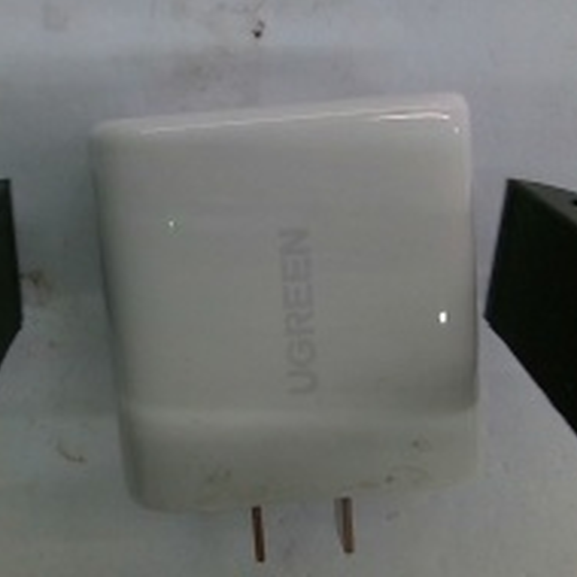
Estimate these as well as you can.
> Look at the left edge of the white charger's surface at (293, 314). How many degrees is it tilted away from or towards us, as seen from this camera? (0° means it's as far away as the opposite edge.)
7° towards us.
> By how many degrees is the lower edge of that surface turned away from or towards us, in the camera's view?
15° away from us.
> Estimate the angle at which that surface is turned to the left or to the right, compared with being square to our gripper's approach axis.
1° to the left.
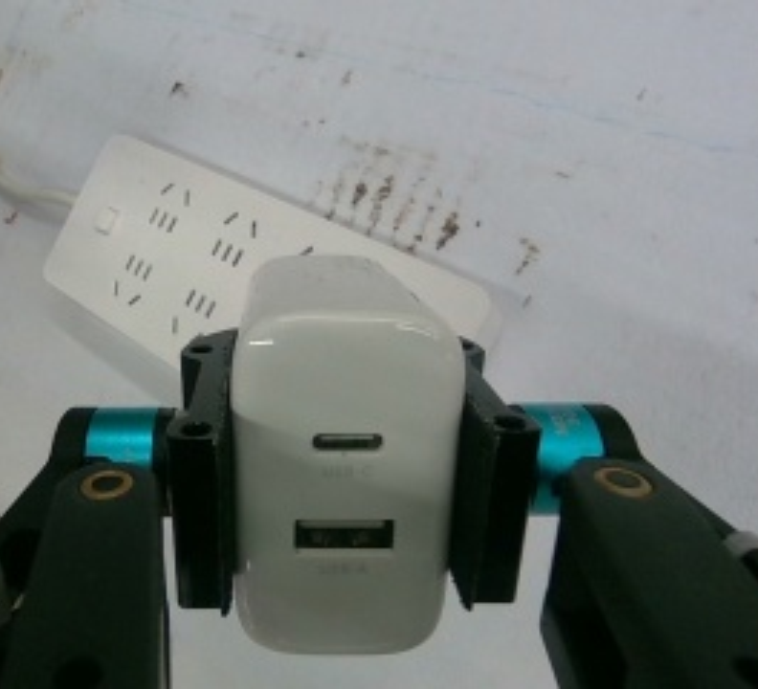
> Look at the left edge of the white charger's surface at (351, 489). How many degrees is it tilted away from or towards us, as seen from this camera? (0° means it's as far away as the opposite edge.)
7° towards us.
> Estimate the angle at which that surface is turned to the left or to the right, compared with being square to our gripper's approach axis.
2° to the left.
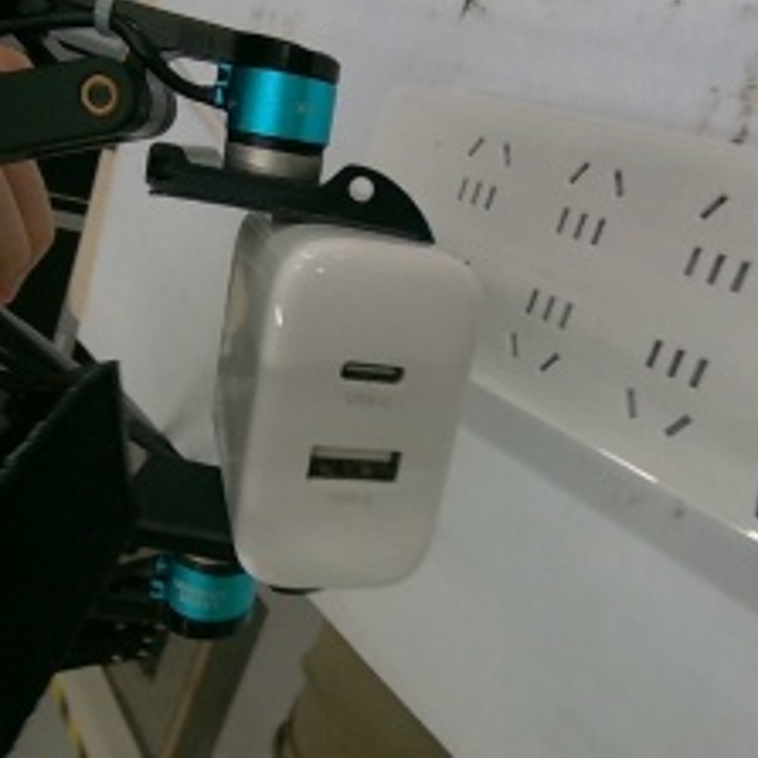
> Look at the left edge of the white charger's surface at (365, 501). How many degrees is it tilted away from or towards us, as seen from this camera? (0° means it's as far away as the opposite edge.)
4° towards us.
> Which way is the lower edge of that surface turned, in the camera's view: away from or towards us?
Away from us.
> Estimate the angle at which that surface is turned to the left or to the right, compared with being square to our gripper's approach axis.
3° to the right.
